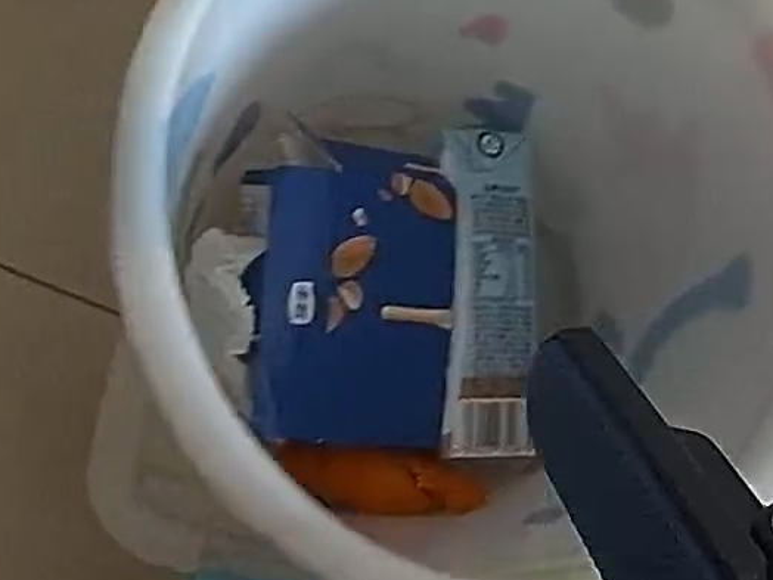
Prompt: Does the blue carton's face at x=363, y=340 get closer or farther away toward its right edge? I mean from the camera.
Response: Farther away

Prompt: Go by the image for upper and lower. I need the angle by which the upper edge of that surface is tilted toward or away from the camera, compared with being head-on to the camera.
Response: 3 degrees away

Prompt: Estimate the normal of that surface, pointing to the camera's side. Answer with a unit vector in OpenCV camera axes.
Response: (0.29, -0.11, -0.95)

